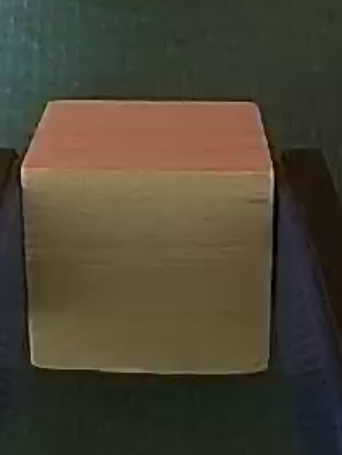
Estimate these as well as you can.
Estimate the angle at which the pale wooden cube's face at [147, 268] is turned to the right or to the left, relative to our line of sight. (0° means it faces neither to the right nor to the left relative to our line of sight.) to the left by 3 degrees
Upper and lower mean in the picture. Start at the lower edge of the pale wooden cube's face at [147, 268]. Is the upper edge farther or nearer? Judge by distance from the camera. nearer
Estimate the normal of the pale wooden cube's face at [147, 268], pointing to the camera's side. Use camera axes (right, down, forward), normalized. [-0.03, 0.47, -0.88]
